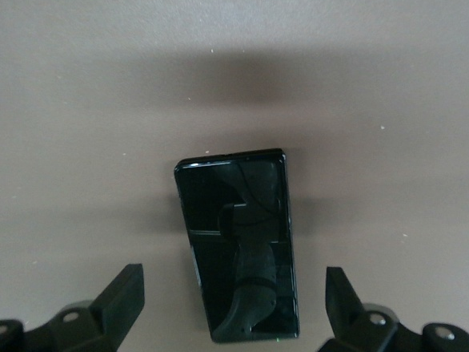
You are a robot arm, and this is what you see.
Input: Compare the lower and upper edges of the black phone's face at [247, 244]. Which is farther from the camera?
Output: the lower edge
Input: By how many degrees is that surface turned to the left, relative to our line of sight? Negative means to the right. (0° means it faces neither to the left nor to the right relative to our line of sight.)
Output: 2
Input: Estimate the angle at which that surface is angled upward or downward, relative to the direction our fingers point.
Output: downward by 13°
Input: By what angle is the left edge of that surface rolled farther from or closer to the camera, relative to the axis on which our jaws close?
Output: 0°
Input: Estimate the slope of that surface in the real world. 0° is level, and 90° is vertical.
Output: 2°
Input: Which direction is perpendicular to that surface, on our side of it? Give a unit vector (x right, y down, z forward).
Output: [-0.07, 0.38, -0.92]
